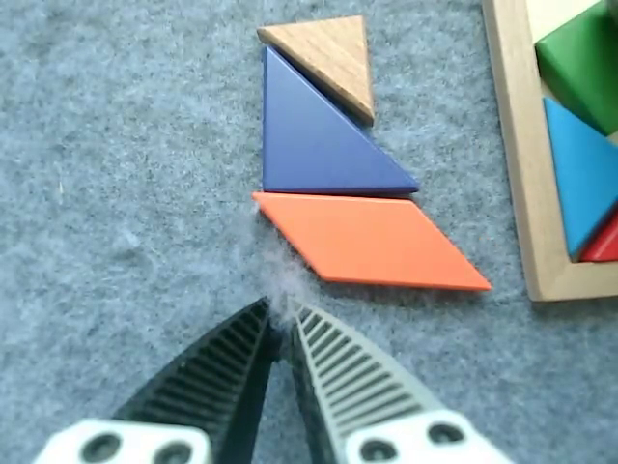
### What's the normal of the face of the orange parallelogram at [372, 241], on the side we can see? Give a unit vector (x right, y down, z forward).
x=-0.05, y=-0.14, z=-0.99

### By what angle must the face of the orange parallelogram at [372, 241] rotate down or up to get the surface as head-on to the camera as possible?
Turn it 7 deg down.

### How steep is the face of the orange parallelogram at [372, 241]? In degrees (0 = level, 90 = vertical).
1 deg.

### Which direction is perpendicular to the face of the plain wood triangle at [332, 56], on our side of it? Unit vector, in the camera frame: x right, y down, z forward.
x=-0.06, y=-0.14, z=-0.99

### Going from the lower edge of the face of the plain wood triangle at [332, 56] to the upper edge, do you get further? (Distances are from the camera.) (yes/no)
Yes.

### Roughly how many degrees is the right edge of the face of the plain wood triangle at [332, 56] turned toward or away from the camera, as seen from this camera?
1 deg toward.

